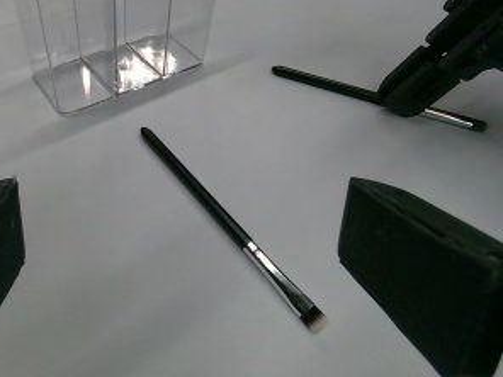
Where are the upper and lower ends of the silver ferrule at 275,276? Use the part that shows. 246,243 and 307,311
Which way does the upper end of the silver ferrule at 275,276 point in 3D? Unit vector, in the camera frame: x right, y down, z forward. x=-0.67, y=-0.69, z=0.29
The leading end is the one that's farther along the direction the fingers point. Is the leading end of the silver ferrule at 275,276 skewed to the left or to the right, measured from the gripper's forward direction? Left.
